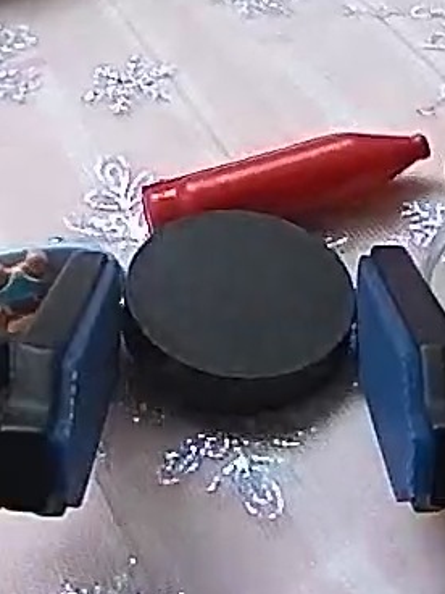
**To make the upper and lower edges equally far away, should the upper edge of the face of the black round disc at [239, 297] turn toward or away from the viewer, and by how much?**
Turn it toward the viewer by 36°

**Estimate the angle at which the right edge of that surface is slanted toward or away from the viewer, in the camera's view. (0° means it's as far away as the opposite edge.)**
Away from the viewer by 5°

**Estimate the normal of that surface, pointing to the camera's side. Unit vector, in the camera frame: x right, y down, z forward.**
[0.06, -0.58, -0.81]

